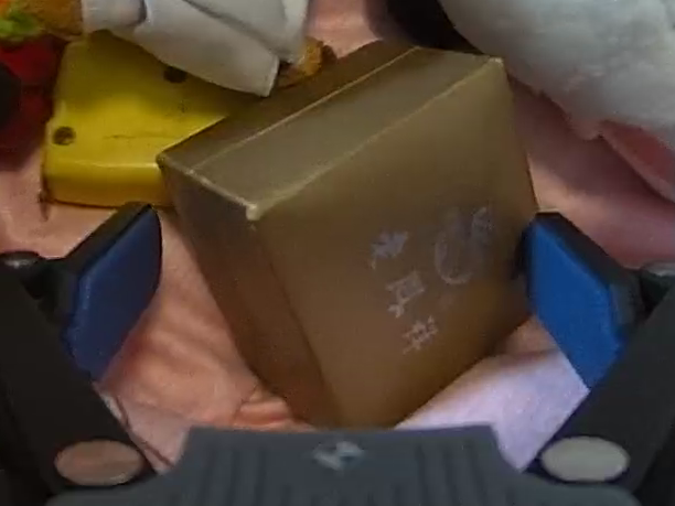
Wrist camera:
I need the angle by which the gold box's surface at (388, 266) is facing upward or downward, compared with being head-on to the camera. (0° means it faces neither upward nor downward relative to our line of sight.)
down by 17°
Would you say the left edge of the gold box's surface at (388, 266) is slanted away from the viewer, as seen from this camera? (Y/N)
N
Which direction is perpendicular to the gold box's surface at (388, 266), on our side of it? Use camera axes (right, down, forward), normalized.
x=0.47, y=0.24, z=-0.85
